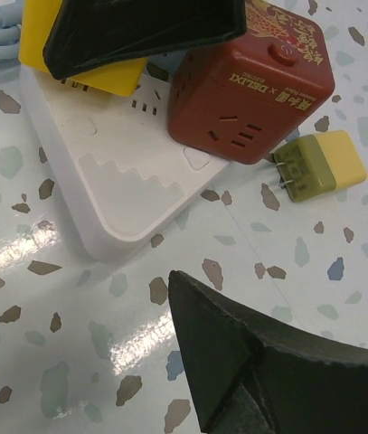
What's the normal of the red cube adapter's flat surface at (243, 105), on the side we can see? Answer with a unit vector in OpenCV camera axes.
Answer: (-0.10, 0.82, -0.56)
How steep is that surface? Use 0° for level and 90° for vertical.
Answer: 78°.
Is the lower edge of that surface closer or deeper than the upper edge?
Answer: Deeper.
